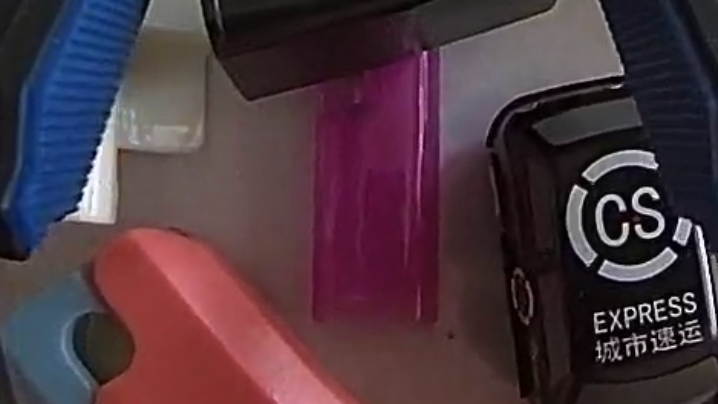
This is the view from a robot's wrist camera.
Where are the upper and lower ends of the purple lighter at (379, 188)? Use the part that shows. (382, 50) and (375, 323)
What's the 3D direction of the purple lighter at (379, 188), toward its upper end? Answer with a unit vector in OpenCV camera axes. x=0.03, y=-1.00, z=0.00
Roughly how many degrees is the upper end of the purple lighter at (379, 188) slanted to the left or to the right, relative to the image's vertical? 1° right.
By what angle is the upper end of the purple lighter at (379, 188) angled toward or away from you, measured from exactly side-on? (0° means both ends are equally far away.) 1° away.
